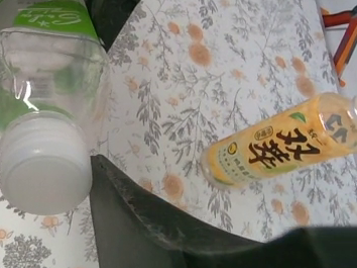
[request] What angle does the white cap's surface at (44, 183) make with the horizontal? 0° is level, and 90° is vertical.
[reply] 59 degrees.
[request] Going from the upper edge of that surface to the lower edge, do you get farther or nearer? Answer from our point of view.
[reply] Farther.
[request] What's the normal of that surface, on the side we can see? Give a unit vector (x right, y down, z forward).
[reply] [0.30, 0.59, -0.75]
